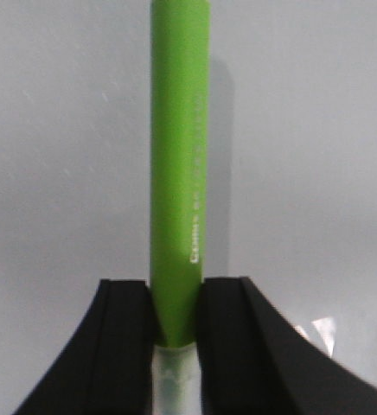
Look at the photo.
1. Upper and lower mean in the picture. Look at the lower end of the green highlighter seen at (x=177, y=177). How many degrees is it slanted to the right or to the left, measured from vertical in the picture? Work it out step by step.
Ends: lower (x=173, y=347); upper (x=182, y=0)
Result: 2° to the left.
